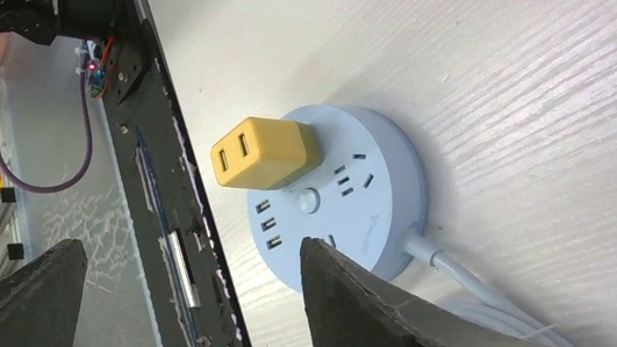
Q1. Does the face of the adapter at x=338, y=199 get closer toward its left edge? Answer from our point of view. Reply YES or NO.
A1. NO

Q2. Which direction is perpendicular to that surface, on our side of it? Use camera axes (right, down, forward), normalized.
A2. [-0.68, -0.01, -0.73]

